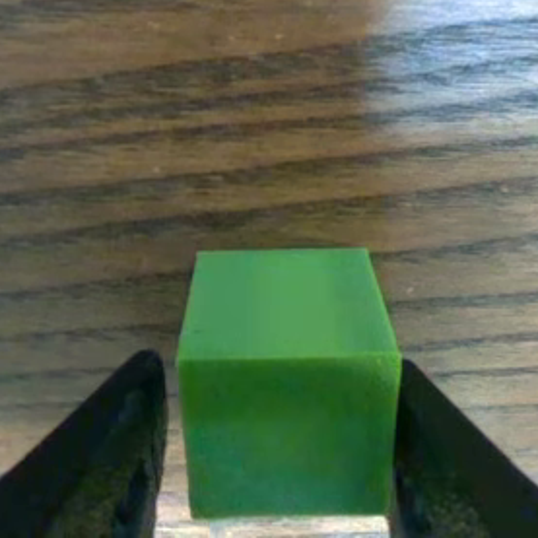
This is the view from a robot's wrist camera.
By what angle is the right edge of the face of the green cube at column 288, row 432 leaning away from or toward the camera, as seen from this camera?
4° away
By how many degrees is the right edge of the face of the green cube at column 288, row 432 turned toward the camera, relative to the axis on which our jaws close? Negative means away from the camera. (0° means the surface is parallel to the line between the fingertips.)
-2
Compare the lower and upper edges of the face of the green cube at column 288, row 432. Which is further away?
lower
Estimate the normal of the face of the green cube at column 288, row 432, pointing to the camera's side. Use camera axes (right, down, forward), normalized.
x=0.02, y=0.39, z=-0.92
